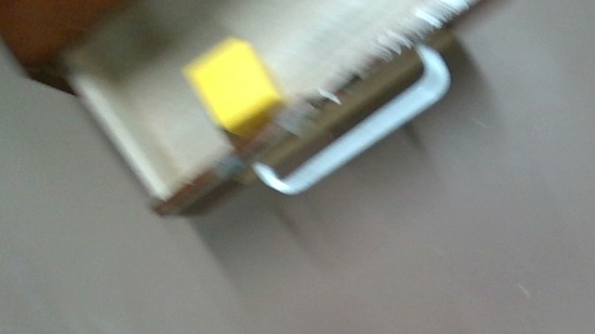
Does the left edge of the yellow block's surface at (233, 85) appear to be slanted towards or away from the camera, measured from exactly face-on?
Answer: away
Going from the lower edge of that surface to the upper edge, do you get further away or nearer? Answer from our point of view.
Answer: further away
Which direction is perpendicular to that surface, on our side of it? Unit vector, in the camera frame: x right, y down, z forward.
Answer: x=-0.22, y=-0.14, z=-0.97
